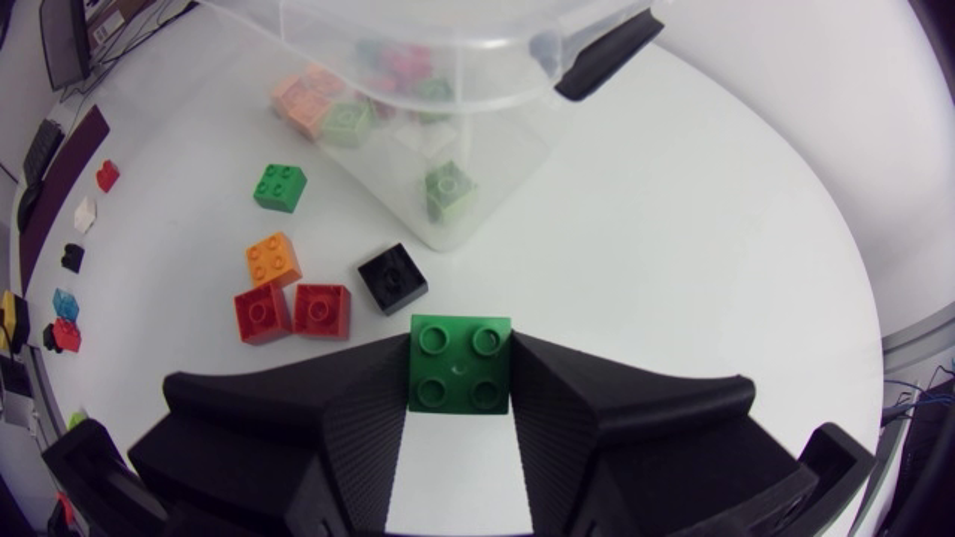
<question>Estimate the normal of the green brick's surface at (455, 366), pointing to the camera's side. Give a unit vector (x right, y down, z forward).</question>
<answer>(0.04, -0.09, -1.00)</answer>
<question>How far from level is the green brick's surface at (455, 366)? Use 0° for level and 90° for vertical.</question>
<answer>15°.</answer>
